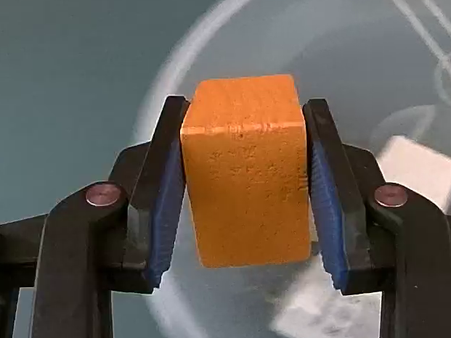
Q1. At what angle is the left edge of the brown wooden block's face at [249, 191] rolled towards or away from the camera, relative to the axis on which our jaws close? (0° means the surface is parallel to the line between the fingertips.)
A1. 0°

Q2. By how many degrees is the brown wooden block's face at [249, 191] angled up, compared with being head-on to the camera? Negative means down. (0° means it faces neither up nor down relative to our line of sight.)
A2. -29

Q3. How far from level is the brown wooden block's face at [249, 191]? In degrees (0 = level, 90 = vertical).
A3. 52°

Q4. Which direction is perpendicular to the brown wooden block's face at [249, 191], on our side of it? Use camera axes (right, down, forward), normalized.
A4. [-0.03, 0.45, -0.89]

